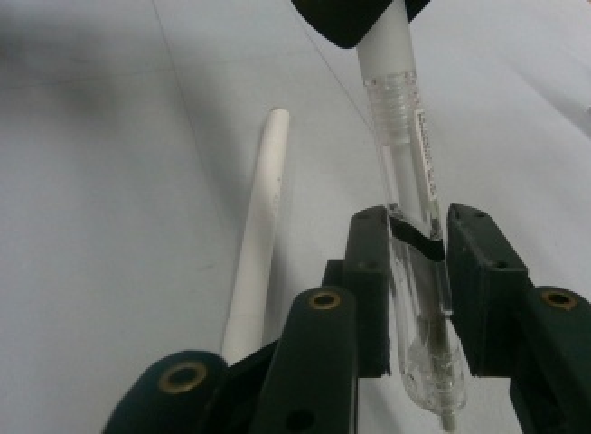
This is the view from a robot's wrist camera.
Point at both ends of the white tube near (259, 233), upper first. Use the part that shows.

(279, 108) and (238, 364)

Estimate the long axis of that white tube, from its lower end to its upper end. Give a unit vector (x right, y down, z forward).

[0.07, -0.80, 0.60]

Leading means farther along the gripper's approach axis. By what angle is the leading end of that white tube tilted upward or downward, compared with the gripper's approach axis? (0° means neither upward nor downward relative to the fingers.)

35° up.

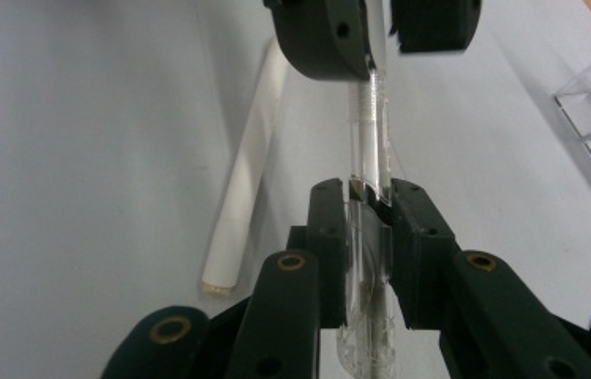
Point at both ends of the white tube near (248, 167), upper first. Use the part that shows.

(281, 42) and (216, 293)

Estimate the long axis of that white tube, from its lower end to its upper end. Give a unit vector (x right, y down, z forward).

[0.15, -0.87, 0.47]

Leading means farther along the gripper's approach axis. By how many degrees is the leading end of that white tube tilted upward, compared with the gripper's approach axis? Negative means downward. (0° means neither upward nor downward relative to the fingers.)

43

